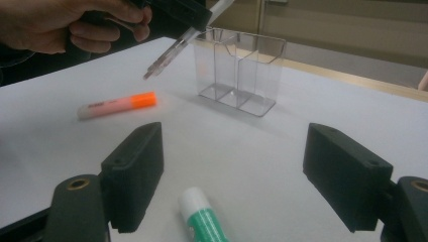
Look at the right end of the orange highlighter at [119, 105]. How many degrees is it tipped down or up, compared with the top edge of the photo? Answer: 11 degrees up
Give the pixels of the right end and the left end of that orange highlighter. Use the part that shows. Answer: [156, 97] and [77, 113]
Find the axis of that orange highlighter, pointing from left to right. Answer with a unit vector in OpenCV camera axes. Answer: (0.93, -0.23, 0.27)
